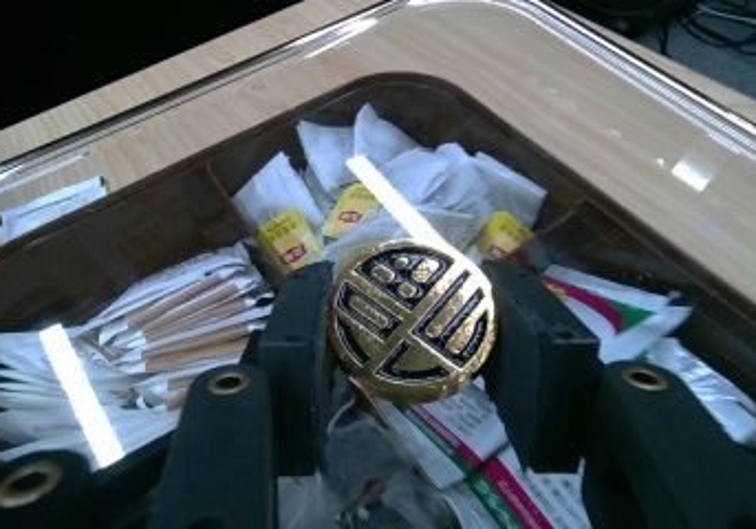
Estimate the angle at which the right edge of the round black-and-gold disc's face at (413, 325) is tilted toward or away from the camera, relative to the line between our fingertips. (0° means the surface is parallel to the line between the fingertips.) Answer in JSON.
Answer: {"direction": "toward", "degrees": 5}
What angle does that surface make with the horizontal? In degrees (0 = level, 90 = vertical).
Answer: 3 degrees
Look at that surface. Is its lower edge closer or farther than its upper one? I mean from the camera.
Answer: Closer
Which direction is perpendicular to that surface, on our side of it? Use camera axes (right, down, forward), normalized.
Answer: (-0.05, -0.52, -0.85)
